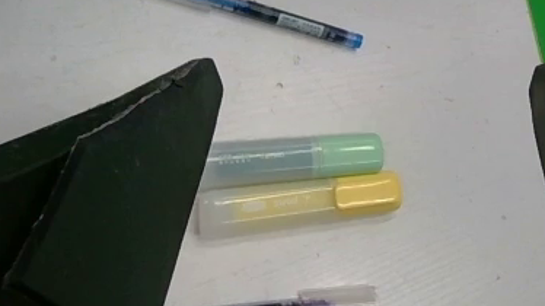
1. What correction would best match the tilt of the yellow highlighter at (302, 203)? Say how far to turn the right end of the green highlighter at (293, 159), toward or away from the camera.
Turn it 2° away from the camera
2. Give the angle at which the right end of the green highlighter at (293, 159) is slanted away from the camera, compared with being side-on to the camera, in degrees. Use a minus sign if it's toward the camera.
9
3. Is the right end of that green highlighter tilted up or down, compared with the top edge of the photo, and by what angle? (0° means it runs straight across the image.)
4° up
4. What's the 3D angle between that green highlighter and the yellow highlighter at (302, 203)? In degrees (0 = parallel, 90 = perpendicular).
2°
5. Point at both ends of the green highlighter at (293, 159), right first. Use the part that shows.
(383, 153) and (200, 166)
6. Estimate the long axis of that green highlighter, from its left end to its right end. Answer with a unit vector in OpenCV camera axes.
[0.99, -0.04, 0.12]
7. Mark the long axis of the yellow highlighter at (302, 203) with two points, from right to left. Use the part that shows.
(400, 190) and (198, 216)
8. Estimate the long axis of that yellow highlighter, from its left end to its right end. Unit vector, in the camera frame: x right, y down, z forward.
[0.99, -0.07, 0.15]
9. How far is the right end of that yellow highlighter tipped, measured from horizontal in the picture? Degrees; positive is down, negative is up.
-7
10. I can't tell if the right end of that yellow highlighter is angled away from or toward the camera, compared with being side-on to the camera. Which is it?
Away
